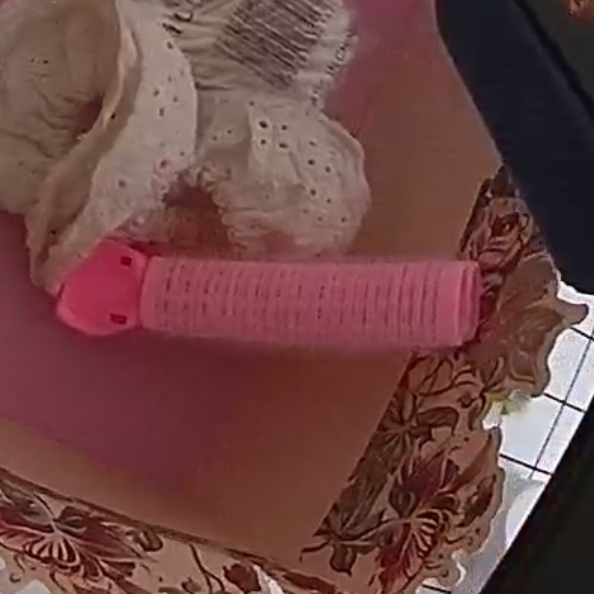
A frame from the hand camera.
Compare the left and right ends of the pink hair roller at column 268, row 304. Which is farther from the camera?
The left end
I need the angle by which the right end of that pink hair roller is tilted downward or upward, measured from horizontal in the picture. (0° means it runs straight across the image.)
4 deg downward
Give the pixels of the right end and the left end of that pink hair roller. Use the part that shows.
column 479, row 307 and column 59, row 280
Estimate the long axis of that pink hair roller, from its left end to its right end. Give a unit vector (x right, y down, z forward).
[0.92, 0.08, -0.40]
